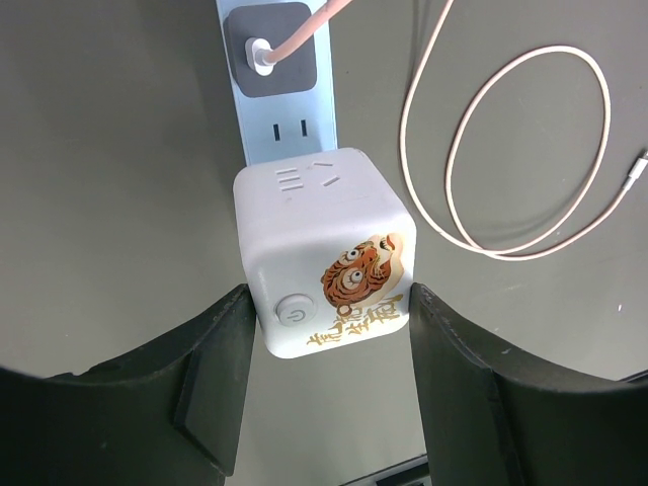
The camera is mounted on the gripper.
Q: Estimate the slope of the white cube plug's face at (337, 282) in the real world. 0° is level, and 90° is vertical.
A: 5°.
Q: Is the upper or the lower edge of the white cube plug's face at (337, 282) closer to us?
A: The upper edge.
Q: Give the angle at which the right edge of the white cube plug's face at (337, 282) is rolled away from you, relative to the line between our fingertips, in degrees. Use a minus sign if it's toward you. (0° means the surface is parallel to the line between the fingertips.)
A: 14
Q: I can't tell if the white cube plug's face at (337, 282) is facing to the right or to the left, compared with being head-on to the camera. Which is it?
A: To the right.
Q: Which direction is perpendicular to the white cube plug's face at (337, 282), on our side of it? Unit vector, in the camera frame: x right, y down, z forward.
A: (0.22, 0.52, -0.83)
